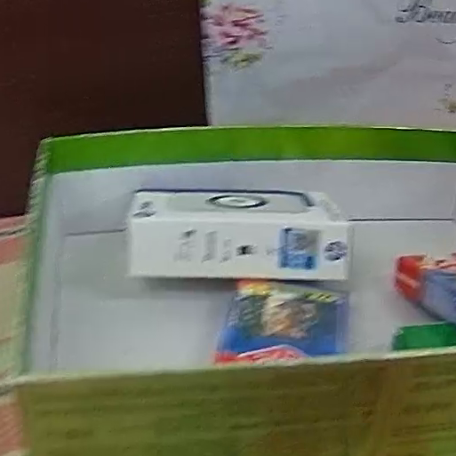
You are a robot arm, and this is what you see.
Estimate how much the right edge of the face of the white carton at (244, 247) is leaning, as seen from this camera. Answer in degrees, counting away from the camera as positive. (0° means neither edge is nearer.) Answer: 5
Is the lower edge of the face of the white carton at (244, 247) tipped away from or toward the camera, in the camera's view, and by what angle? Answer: 14 deg away from the camera.
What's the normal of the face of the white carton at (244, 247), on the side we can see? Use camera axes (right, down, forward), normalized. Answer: x=0.06, y=0.21, z=-0.98
